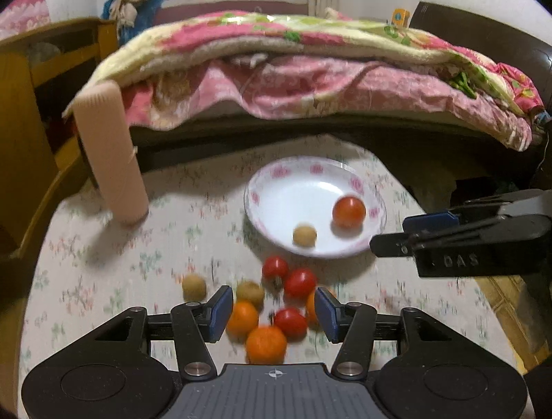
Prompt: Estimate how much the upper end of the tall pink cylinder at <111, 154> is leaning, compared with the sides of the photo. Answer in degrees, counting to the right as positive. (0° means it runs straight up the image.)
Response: -17

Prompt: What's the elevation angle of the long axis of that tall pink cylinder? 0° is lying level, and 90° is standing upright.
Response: 88 degrees

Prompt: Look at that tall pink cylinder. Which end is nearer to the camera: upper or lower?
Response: upper

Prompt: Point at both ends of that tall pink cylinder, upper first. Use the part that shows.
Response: <93, 86> and <136, 222>

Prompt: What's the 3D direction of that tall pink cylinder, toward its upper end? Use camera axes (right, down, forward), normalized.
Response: (0.08, -0.72, -0.69)

